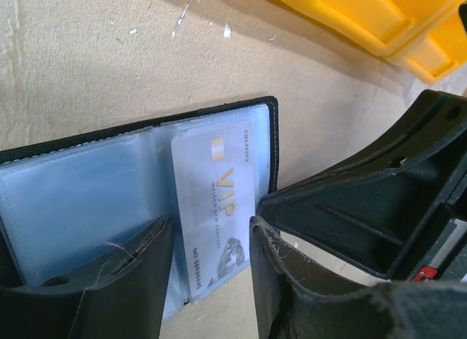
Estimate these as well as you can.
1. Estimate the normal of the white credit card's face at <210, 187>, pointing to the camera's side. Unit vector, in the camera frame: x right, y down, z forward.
[0.66, 0.15, -0.74]
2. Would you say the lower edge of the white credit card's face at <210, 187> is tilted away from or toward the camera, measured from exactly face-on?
Away from the camera
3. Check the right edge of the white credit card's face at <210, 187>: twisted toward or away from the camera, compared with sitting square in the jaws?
Away from the camera
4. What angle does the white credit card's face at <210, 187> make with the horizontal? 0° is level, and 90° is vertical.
2 degrees
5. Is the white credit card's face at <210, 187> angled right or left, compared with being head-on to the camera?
Right
